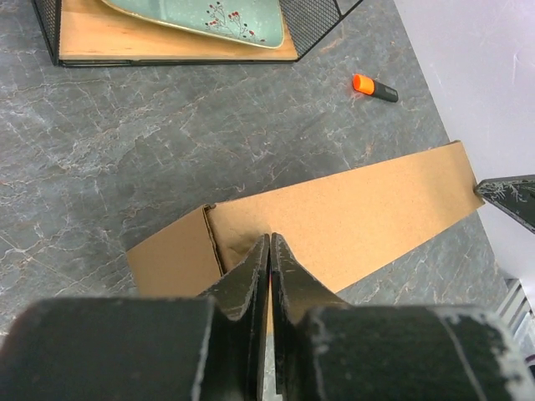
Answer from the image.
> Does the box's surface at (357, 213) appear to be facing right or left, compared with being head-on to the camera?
Right
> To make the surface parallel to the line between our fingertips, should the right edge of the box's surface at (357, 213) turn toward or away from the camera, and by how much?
Turn it 33° toward the camera
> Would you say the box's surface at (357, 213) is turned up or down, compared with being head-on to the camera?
Up
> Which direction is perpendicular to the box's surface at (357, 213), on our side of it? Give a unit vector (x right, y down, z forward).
(0.53, -0.25, -0.81)
